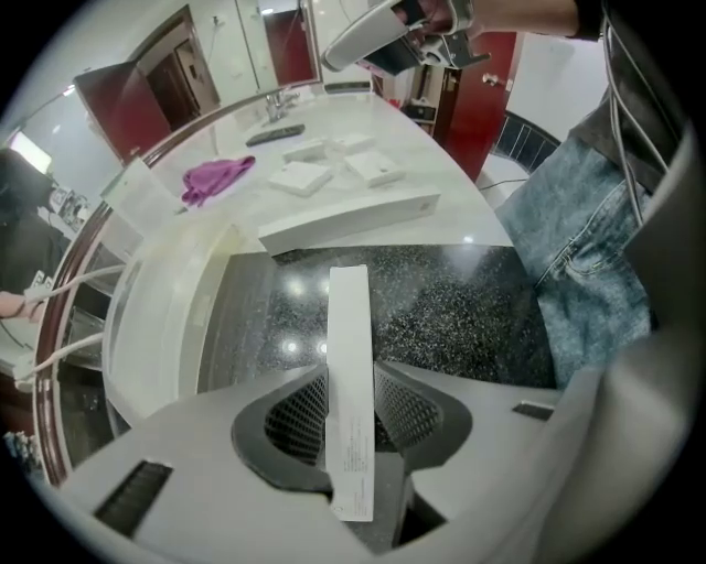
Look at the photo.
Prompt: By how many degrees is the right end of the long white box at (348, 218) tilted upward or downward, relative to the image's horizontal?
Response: 14 degrees up

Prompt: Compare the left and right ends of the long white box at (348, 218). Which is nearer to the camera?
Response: Left

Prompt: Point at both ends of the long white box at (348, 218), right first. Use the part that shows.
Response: (440, 198) and (261, 245)

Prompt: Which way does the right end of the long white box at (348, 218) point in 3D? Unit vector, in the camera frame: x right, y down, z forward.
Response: (0.95, -0.29, 0.10)

